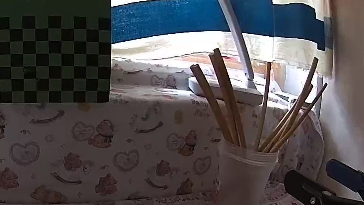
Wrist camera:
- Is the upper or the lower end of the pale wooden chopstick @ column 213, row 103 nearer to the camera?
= upper
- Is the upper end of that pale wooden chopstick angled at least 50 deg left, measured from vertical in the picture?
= no
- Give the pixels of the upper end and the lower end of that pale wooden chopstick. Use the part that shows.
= column 193, row 64 and column 230, row 143
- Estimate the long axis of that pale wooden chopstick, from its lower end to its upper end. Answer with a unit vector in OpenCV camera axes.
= [-0.47, -0.80, -0.36]
